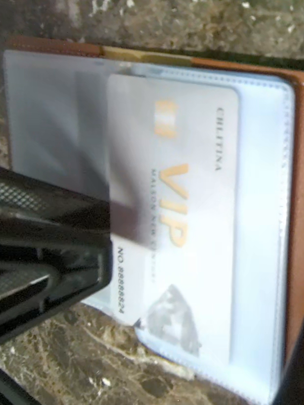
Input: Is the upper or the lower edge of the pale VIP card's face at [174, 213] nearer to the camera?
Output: upper
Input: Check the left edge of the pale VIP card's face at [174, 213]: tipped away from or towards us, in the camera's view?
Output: away
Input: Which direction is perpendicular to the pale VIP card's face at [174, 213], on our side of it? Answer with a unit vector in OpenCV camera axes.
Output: x=-0.76, y=0.25, z=-0.60
